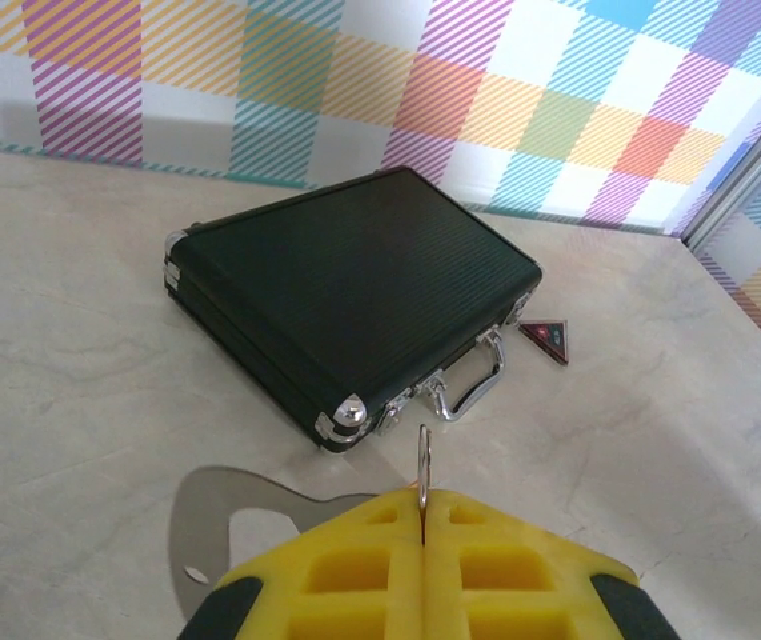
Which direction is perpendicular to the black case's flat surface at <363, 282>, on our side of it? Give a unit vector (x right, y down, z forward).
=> (0.30, -0.67, -0.68)
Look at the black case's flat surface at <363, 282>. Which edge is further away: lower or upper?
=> The upper edge.
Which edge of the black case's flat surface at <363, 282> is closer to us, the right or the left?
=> The left edge.
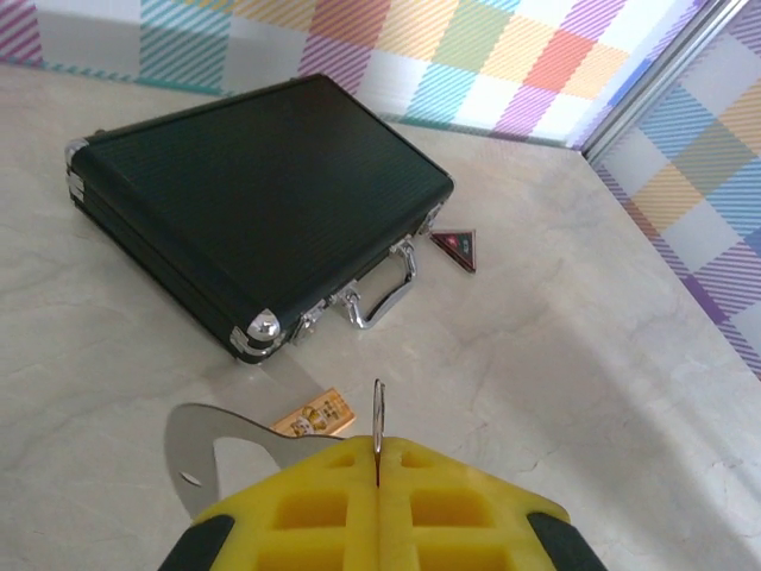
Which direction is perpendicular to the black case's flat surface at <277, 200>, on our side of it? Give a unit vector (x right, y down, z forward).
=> (0.40, -0.58, -0.71)
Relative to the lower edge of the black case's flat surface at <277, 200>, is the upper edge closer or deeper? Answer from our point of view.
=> Deeper.
